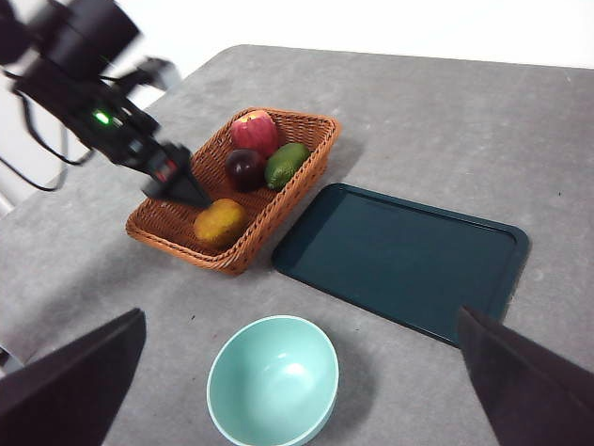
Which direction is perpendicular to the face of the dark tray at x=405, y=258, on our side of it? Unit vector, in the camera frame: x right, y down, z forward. x=-0.23, y=-0.67, z=-0.70
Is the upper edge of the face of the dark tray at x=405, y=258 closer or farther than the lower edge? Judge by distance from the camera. Farther
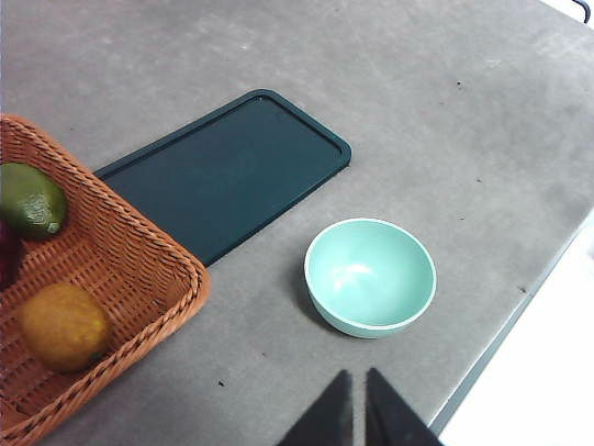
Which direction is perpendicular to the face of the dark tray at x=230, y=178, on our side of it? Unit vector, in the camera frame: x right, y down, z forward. x=0.07, y=-0.64, z=-0.76
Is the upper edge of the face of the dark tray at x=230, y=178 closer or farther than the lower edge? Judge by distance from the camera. Farther
